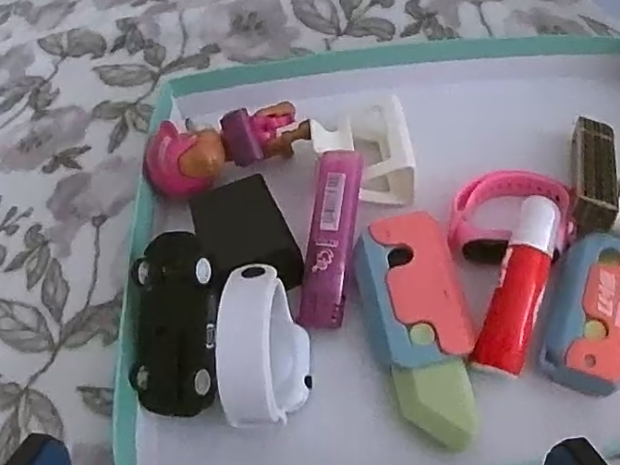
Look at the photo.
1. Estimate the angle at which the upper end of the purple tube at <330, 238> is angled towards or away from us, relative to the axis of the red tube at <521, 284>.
0°.
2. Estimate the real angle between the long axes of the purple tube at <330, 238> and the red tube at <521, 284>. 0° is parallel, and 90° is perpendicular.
17°.
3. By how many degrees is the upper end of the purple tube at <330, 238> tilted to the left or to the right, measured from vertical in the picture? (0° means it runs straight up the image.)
6° right.
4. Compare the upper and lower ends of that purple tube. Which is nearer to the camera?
Lower.
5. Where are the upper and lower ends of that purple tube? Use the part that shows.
<340, 146> and <320, 330>
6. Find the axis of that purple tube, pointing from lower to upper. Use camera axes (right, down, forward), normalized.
(0.12, -0.96, 0.24)
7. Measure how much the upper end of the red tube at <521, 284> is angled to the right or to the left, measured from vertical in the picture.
19° right.
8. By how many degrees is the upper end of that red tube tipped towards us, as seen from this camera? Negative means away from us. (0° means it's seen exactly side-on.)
-16
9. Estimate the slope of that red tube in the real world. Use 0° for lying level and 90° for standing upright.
16°.
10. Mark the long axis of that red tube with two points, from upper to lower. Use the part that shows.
<549, 197> and <490, 370>
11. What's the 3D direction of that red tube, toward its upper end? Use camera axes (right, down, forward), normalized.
(0.40, -0.89, 0.22)
